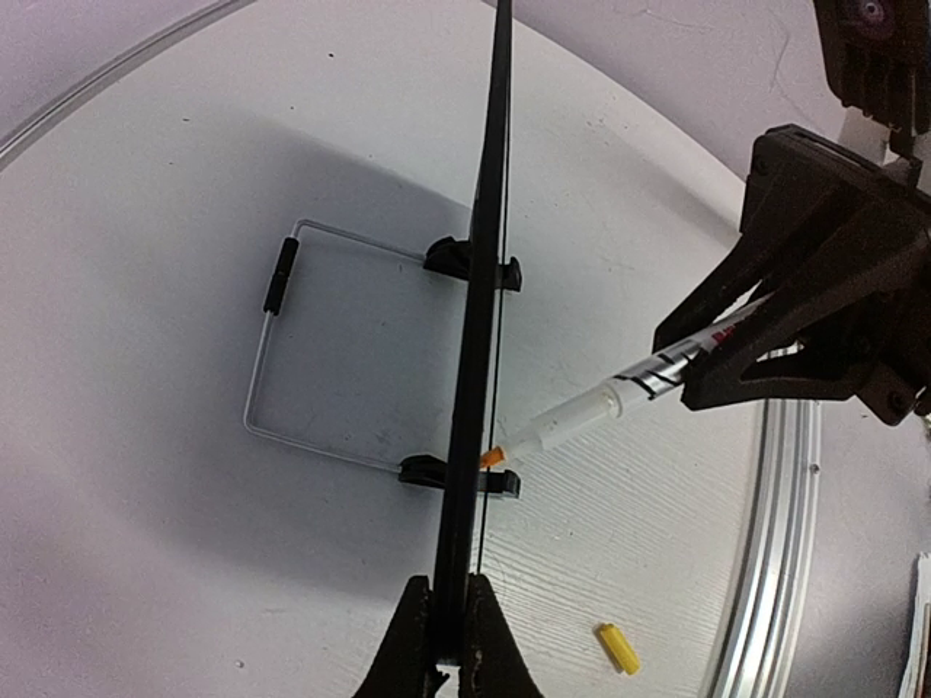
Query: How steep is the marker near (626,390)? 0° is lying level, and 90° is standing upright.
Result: 22°
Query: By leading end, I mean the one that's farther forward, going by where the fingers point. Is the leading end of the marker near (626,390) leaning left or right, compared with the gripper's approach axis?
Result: Right
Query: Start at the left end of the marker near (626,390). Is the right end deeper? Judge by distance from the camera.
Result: Yes
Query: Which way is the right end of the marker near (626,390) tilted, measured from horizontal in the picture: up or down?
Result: Up
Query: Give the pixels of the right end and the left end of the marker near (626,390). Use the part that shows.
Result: (766,302) and (482,469)
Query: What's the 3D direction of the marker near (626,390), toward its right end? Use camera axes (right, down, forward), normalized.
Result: [0.89, -0.44, 0.13]
